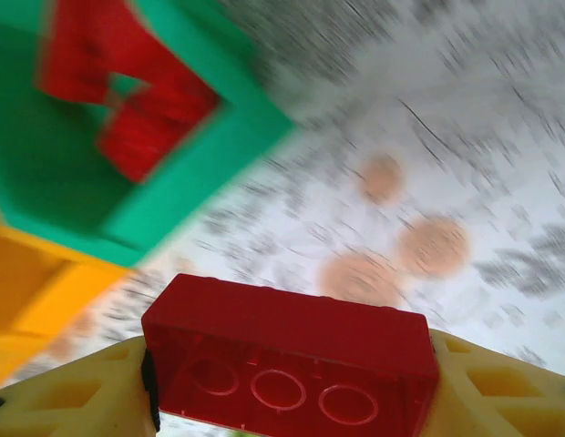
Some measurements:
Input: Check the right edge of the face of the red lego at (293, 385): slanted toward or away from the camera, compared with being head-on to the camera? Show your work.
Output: Normal (right, down, forward): [-0.20, 0.37, -0.91]
Result: Toward the camera.
